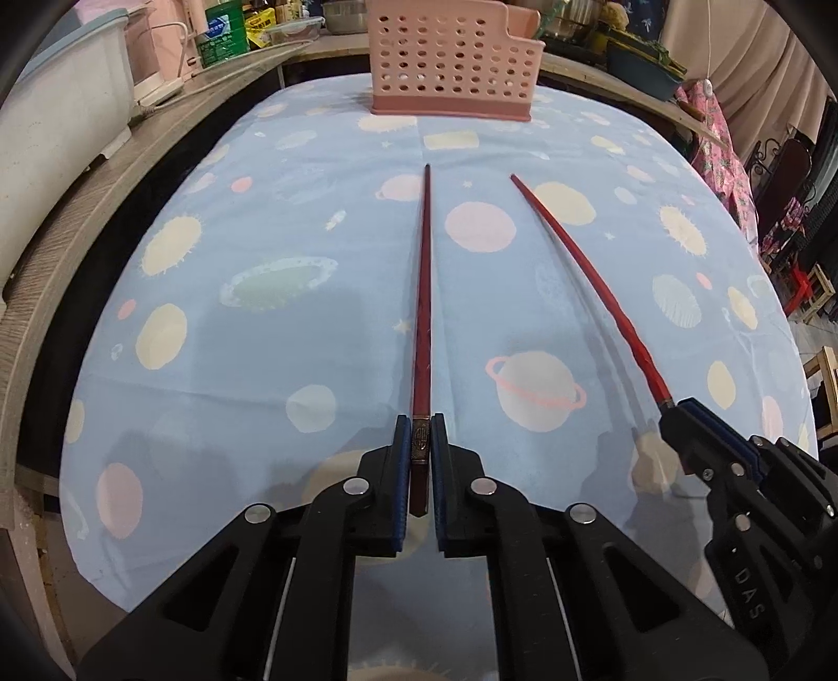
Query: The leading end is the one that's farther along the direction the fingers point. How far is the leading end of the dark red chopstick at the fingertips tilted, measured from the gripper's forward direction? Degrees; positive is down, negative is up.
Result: -41
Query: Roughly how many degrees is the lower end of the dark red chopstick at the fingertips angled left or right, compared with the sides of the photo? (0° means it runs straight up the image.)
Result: Left by 2 deg
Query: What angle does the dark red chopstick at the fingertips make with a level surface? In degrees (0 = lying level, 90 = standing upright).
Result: 5 deg
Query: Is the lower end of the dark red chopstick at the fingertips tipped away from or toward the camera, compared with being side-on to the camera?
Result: Toward the camera
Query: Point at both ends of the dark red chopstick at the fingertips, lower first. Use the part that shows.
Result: 417,516 and 427,164
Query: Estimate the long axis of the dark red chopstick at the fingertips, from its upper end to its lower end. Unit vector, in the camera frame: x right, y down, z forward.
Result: [-0.03, 0.84, -0.55]
